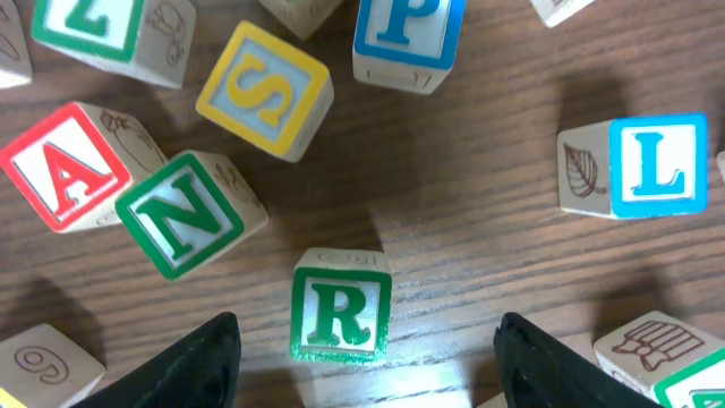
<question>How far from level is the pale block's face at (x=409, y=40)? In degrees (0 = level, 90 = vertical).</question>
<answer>4 deg</answer>
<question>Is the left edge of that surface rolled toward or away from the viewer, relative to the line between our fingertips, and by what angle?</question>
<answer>0 deg</answer>
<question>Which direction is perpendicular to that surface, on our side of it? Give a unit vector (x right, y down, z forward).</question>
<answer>(-0.01, 0.12, -0.99)</answer>
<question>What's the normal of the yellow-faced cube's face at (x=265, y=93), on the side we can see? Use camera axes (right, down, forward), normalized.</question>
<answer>(0.01, 0.07, -1.00)</answer>
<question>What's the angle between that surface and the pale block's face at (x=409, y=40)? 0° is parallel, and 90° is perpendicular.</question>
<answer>3 deg</answer>
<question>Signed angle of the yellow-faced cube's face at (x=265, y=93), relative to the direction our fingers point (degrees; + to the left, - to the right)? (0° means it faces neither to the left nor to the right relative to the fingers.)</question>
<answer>-1</answer>
